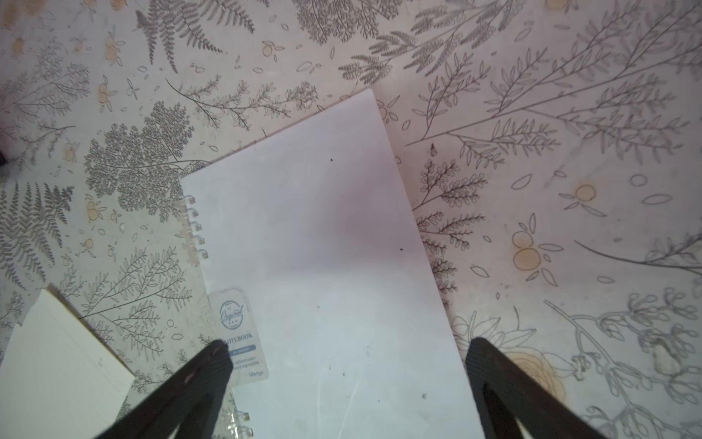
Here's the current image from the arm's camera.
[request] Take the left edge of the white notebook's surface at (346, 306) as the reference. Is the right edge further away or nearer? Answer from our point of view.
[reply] nearer
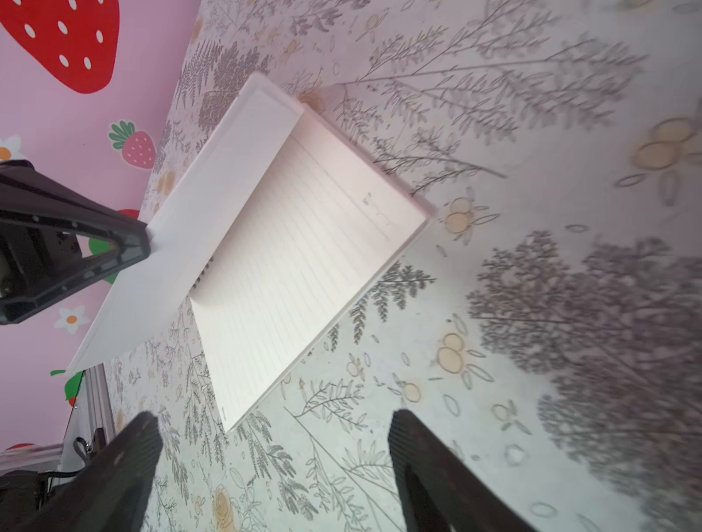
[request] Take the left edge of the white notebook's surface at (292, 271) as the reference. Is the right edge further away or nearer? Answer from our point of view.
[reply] nearer
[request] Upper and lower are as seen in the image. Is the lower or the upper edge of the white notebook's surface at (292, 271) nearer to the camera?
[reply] lower
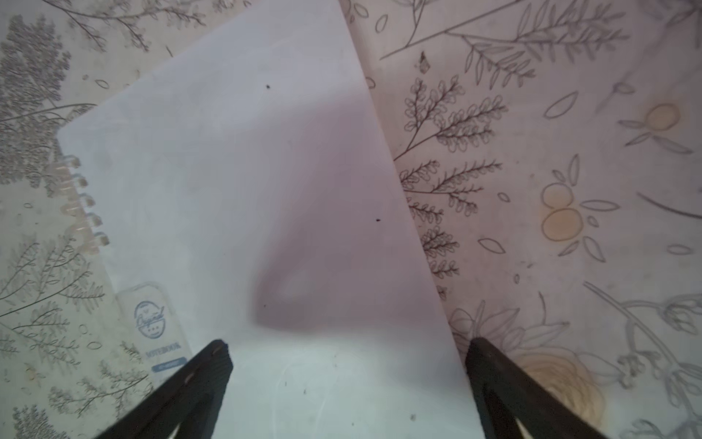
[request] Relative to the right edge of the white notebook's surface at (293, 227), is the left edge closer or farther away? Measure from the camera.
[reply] farther away
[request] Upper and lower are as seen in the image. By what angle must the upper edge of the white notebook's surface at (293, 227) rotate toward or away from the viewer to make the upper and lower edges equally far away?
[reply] turn it 9 deg away from the viewer
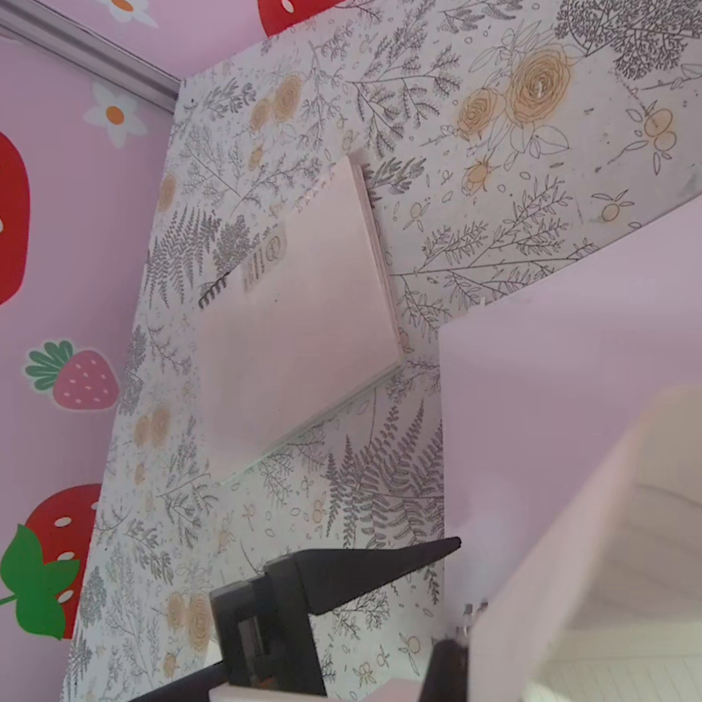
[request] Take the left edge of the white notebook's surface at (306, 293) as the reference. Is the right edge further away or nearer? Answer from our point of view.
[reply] nearer
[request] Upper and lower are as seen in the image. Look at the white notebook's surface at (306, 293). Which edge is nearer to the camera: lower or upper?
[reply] lower
